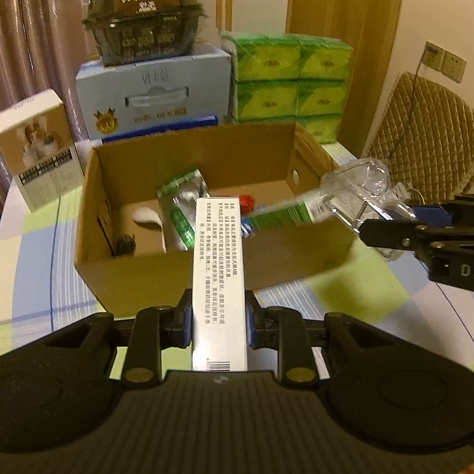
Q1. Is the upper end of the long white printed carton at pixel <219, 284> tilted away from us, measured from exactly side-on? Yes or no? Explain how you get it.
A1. Ends: upper <216, 197>; lower <221, 371>
Axis, lower to upper (right, down, forward): x=-0.06, y=-0.87, z=0.50
Result: yes

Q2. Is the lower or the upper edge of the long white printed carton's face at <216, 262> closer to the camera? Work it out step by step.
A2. Normal (right, down, forward): x=0.08, y=-0.52, z=-0.85
Result: the lower edge

